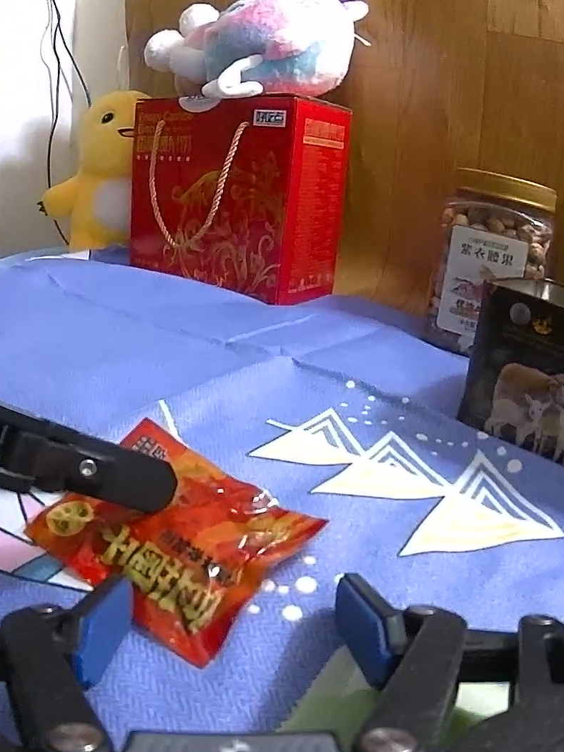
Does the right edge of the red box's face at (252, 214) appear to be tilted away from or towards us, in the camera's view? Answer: Towards.
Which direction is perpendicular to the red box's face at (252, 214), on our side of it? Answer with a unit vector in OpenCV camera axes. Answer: [-0.55, 0.26, -0.79]
